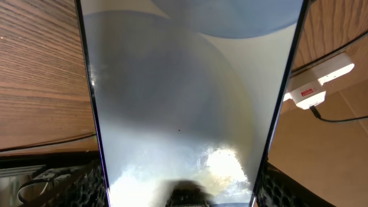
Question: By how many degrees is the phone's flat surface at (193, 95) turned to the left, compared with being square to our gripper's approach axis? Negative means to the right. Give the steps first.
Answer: Normal (right, down, forward): x=-0.03, y=0.37, z=-0.93
Fingers: x=0.01, y=-0.44, z=0.90
Result: 1

